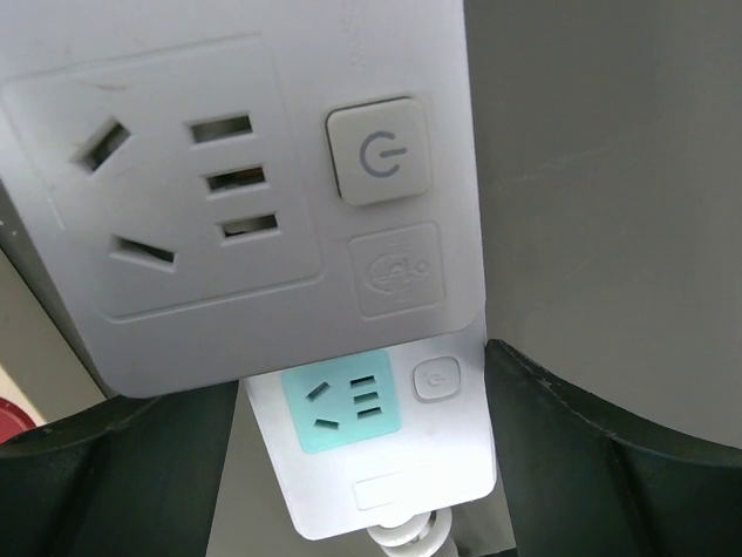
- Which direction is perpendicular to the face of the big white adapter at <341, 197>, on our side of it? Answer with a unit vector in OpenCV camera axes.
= [0.15, 0.35, -0.92]
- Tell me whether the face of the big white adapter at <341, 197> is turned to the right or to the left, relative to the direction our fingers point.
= right
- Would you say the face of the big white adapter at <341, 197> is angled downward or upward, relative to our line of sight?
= down
